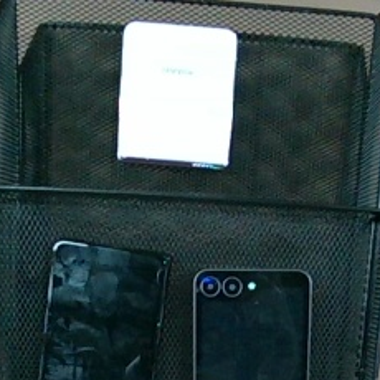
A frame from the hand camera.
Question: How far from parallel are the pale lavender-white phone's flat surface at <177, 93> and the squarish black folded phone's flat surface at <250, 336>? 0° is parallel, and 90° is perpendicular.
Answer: 11°

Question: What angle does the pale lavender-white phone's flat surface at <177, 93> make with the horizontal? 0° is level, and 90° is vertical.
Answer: 9°

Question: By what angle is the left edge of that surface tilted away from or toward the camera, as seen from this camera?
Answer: away by 2°

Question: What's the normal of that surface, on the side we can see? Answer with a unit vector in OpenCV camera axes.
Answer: x=-0.01, y=0.05, z=-1.00

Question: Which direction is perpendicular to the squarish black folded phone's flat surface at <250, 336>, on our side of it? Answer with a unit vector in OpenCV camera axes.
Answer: x=-0.05, y=-0.13, z=-0.99

